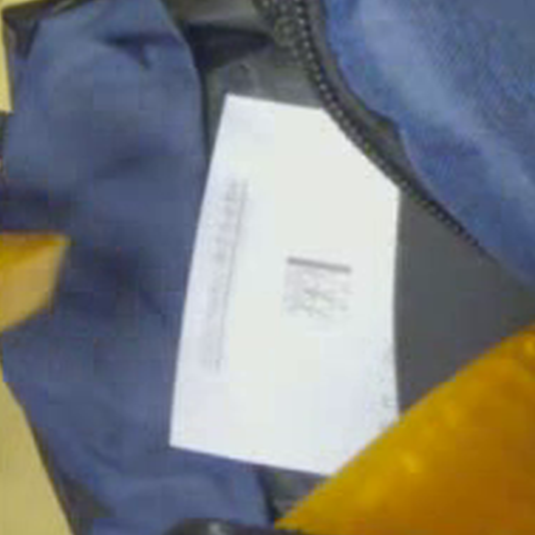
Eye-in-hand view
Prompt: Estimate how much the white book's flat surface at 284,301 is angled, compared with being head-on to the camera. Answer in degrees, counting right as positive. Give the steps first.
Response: Normal (right, down, forward): x=-0.19, y=-0.09, z=-0.98
Result: -10

